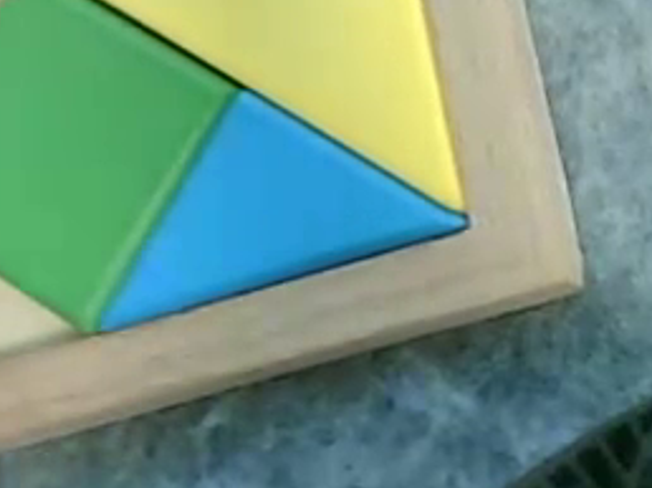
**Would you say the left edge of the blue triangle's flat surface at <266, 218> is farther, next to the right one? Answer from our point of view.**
Yep.

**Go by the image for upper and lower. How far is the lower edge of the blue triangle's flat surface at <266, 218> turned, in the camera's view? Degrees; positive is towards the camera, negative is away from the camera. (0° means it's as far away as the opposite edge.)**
7

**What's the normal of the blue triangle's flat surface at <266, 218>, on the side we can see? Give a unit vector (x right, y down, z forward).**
(-0.48, -0.08, -0.87)

